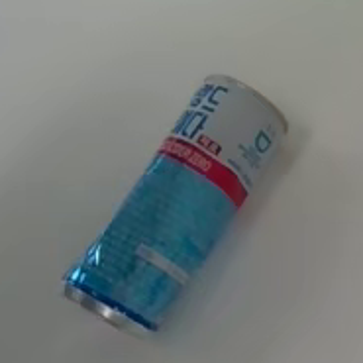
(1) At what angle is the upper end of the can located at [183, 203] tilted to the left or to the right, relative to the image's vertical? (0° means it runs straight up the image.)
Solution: 34° right
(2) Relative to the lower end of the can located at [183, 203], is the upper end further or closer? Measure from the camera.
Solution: Further
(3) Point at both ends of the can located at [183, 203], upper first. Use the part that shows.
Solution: [259, 93] and [104, 320]
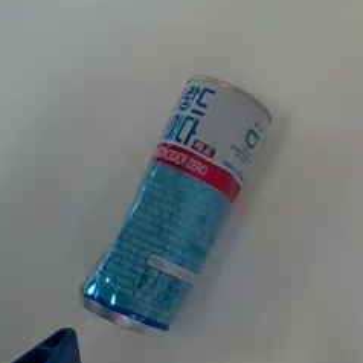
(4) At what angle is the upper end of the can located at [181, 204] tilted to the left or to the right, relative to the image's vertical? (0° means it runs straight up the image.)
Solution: 26° right
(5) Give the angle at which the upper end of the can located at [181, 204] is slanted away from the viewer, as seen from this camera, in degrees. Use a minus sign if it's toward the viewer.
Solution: 7
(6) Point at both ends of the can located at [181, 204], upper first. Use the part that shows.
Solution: [239, 88] and [121, 325]
